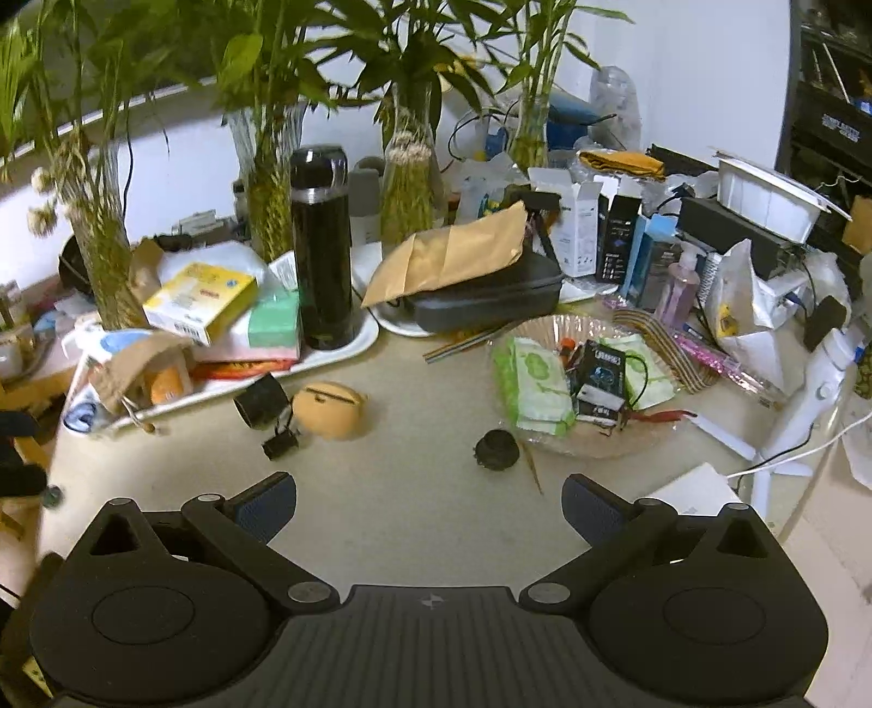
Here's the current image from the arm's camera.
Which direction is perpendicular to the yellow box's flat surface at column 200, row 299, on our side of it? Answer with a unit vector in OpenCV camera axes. [0.12, -0.69, -0.71]
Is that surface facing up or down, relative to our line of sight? Up.
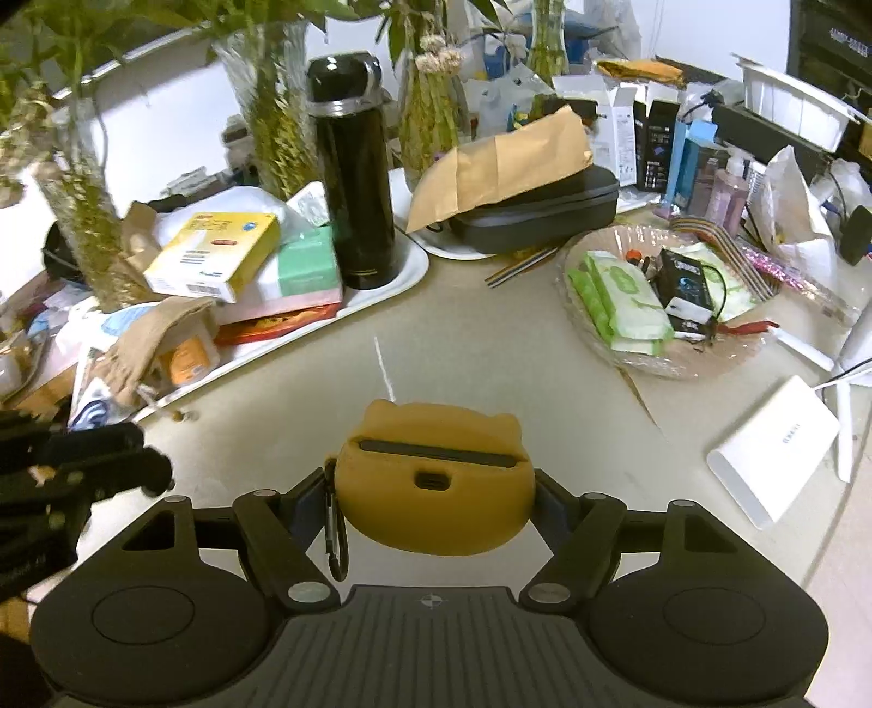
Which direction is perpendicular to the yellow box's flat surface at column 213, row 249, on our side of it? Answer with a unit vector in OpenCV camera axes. [0.03, -0.58, -0.81]
